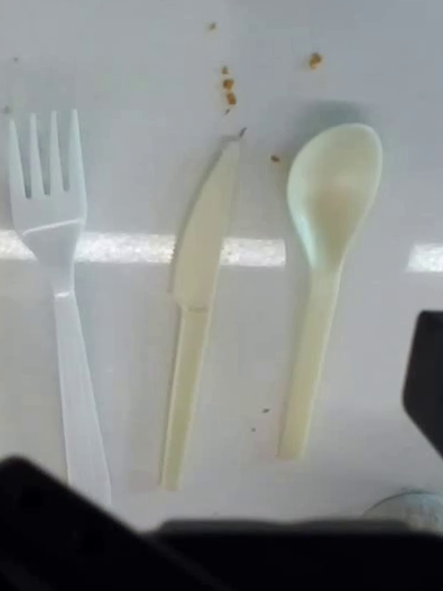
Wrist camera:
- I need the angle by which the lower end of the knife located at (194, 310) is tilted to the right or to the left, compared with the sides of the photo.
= 8° left.
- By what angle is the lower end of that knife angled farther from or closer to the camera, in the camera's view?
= 25° farther.
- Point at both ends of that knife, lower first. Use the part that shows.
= (169, 490) and (219, 132)
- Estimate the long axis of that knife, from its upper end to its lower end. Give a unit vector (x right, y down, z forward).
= (-0.14, 0.92, 0.38)
